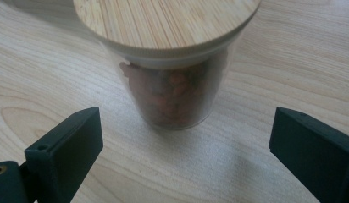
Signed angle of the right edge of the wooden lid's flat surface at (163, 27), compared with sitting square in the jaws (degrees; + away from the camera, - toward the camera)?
-4

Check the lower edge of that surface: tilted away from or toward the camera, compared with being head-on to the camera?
Toward.

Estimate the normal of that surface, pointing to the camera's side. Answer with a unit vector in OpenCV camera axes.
x=-0.04, y=-0.42, z=-0.91

